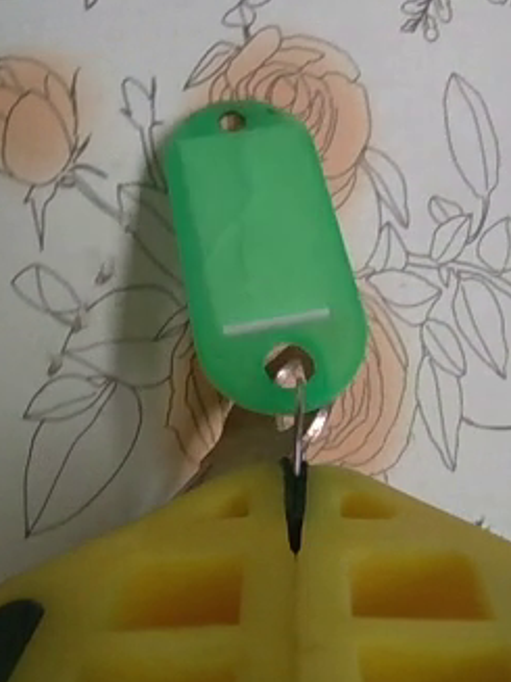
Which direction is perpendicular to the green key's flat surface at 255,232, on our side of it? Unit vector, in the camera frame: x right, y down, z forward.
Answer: [0.00, -0.16, -0.99]
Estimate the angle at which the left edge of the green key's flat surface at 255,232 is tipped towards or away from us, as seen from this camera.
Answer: 0°.
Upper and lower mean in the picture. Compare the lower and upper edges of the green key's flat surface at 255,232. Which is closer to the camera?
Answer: Lower.
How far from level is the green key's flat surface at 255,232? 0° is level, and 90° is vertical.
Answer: 23°.
